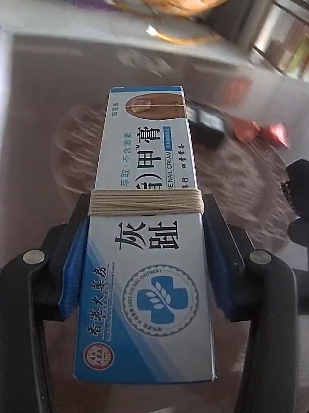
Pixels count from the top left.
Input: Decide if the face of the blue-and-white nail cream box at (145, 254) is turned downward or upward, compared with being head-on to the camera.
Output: Up
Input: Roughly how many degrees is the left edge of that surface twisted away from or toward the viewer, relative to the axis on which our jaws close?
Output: Away by 2°
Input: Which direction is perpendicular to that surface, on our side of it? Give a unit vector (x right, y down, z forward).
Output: [0.01, -0.50, -0.87]
